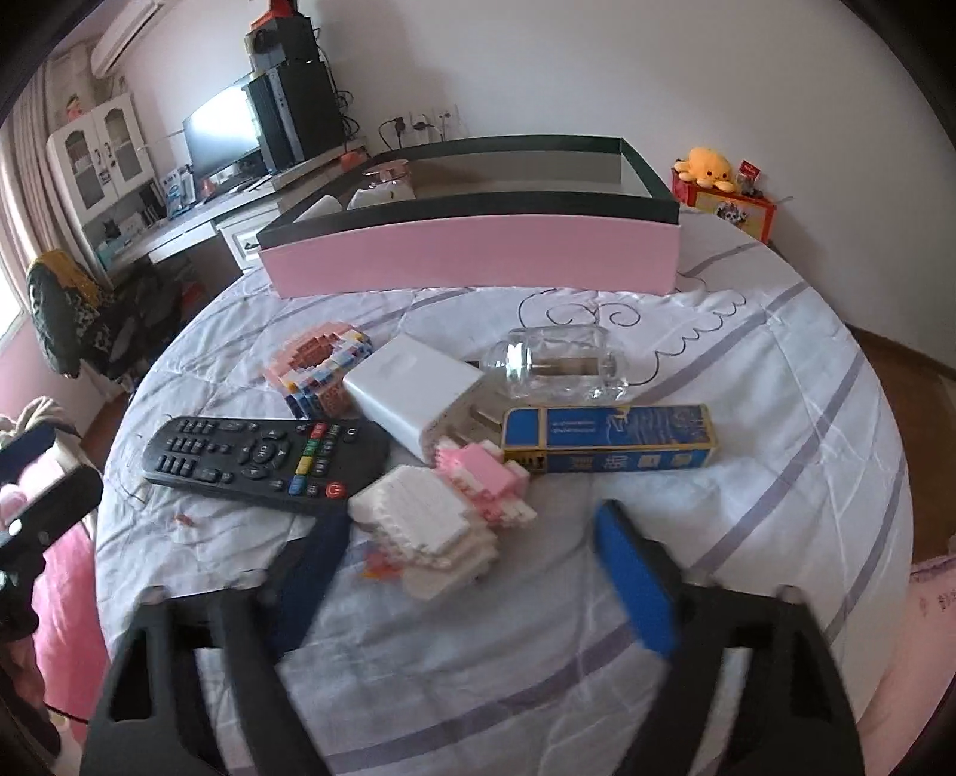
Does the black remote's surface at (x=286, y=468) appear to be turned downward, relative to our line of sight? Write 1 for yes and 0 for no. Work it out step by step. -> Normal (right, down, forward): (-0.07, -0.71, -0.70)
Result: 0
